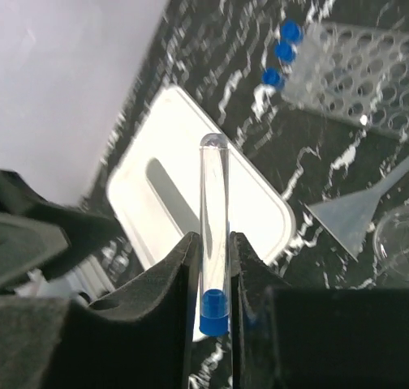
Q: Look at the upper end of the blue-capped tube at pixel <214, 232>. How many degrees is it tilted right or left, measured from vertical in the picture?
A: 0°
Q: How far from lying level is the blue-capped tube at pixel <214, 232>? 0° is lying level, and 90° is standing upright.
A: 13°
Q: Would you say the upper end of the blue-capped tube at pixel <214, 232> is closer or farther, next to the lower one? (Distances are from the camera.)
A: closer
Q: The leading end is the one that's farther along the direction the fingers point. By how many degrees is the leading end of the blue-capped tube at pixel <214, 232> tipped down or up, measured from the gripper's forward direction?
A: 51° up
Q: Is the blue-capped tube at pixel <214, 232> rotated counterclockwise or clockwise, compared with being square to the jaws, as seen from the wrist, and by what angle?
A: 1° clockwise
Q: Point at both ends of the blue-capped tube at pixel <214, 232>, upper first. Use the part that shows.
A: <215, 134> and <214, 335>
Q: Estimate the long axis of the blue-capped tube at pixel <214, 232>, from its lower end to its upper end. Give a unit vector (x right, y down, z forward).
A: x=0.00, y=-0.98, z=-0.18
